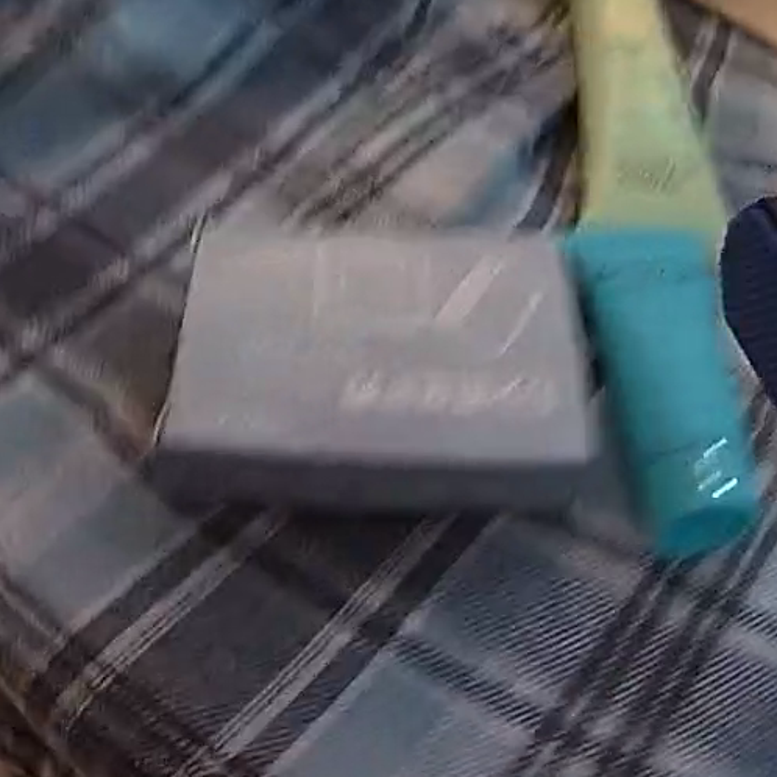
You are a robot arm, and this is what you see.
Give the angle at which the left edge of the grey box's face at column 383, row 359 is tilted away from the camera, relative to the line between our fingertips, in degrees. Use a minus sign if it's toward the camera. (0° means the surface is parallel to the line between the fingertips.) -2
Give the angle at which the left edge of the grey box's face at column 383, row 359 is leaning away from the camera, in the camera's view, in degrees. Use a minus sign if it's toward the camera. -6
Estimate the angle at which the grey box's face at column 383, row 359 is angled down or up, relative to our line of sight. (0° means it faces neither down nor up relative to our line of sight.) 34 degrees up
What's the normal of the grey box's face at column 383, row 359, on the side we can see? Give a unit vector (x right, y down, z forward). (0.09, -0.53, -0.85)
